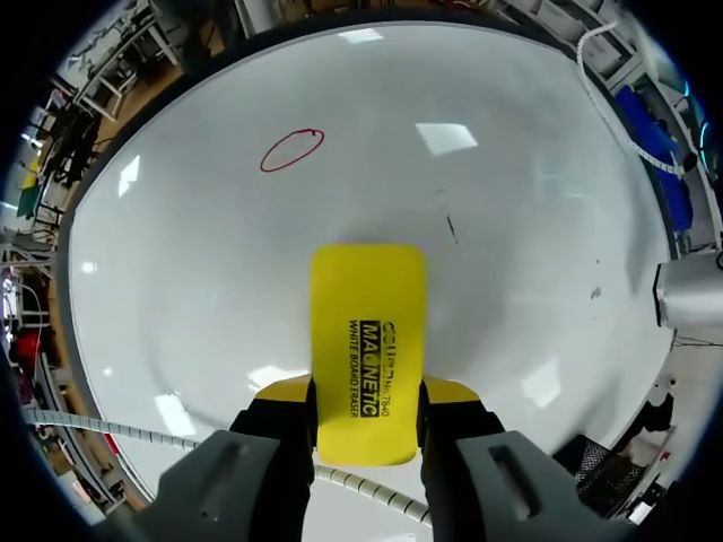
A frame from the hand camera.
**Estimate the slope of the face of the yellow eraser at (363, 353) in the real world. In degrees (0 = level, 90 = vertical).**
4 degrees

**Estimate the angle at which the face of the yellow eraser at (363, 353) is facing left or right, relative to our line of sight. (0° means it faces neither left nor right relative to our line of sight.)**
0 degrees

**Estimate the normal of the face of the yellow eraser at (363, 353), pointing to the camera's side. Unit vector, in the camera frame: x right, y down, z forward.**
(-0.01, -0.16, -0.99)

